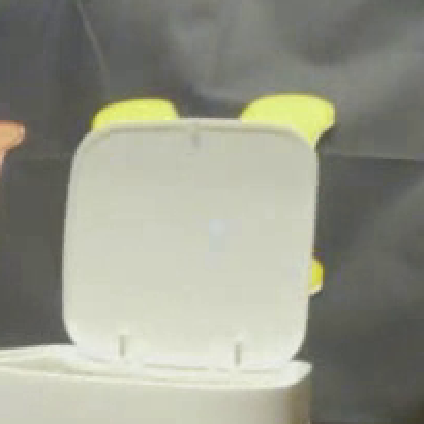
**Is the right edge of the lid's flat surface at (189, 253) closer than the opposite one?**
yep

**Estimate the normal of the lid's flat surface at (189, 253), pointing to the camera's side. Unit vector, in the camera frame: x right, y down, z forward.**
(-0.23, -0.11, -0.97)

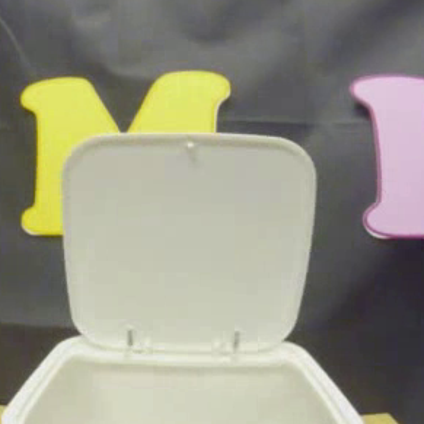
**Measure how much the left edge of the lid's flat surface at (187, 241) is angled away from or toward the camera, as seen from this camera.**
1° toward

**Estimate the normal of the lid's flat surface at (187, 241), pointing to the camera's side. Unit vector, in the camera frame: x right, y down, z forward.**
(0.07, 0.12, -0.99)

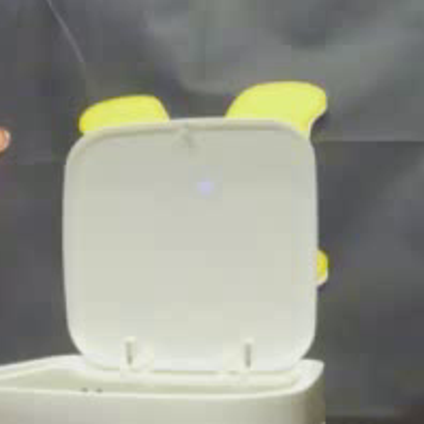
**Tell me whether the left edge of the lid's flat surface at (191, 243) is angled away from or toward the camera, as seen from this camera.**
away

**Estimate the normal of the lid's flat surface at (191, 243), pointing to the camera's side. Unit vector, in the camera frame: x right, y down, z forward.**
(-0.24, -0.07, -0.97)

